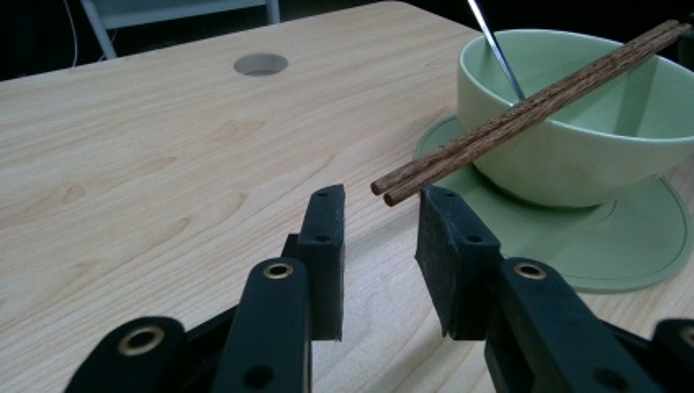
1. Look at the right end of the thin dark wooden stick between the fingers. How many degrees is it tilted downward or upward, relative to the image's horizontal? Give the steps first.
Ends: right (687, 21); left (377, 199)
Result: 30 deg upward
